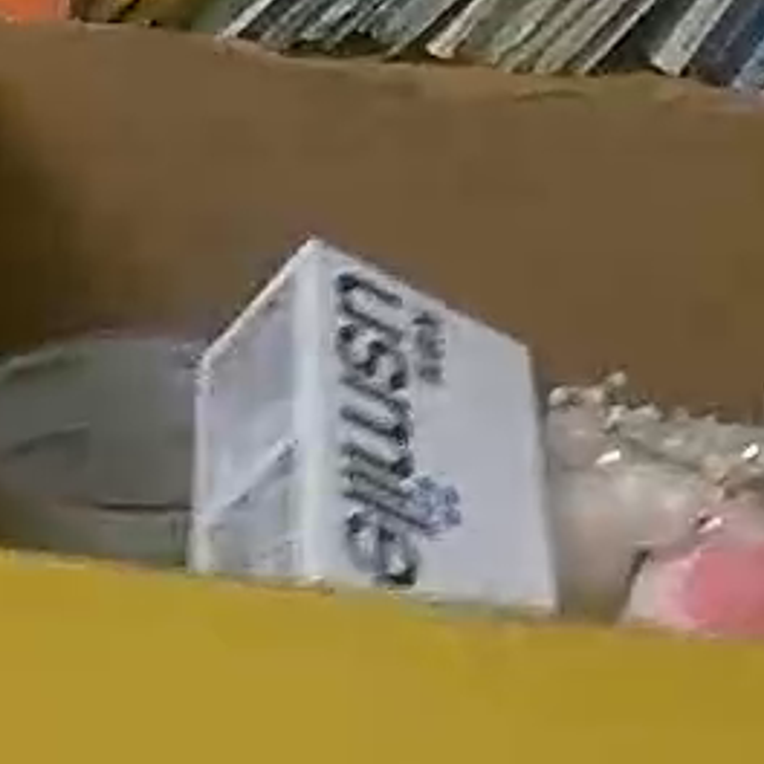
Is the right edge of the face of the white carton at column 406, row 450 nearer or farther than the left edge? Farther.
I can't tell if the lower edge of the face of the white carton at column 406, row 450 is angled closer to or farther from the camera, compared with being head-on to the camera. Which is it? Closer.
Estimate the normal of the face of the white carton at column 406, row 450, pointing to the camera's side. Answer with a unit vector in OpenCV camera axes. (0.55, -0.61, -0.57)
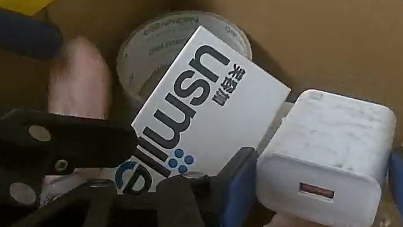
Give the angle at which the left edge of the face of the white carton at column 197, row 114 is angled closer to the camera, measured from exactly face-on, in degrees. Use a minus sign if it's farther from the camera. 6
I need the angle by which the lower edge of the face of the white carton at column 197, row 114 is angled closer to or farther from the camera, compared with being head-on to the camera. 10° closer.
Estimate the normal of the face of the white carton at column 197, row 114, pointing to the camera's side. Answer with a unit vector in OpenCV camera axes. (0.11, -0.18, -0.98)
